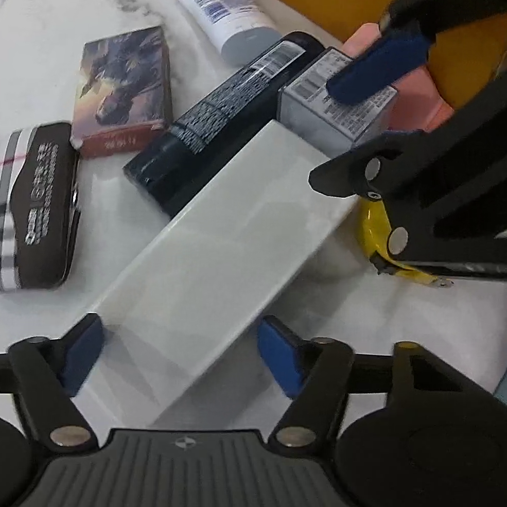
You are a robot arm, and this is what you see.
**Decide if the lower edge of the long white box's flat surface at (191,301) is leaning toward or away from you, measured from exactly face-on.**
Toward me.

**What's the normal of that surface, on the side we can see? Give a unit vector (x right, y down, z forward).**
x=0.01, y=-0.27, z=-0.96

